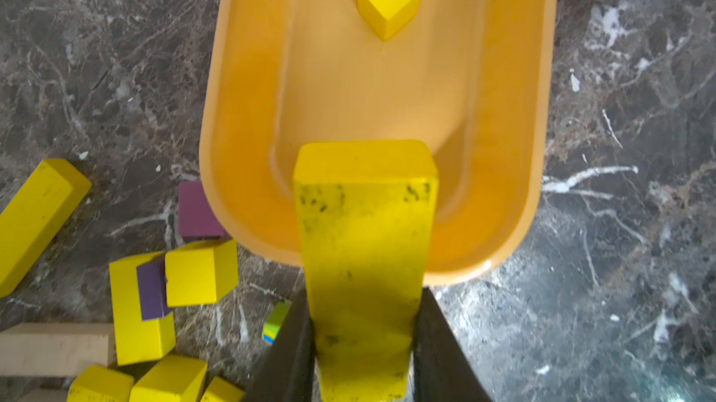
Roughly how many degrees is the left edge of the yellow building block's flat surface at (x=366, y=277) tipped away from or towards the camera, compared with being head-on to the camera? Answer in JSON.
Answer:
{"direction": "towards", "degrees": 4}
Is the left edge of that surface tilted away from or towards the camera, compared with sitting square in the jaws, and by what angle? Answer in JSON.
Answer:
{"direction": "towards", "degrees": 2}
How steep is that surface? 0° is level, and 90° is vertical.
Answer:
33°
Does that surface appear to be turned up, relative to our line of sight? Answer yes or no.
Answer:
No
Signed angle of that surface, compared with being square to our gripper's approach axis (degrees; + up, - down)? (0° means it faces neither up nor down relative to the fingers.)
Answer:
-2
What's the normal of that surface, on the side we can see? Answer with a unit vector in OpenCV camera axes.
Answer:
x=0.02, y=0.64, z=-0.76
